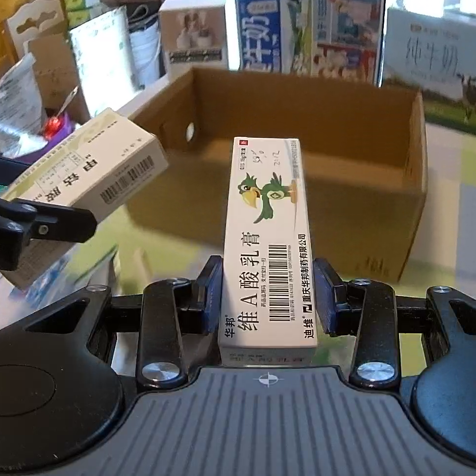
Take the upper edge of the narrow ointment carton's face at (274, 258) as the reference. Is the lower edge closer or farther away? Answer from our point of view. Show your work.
Normal (right, down, forward): [-0.03, -0.59, -0.80]
Result: Closer

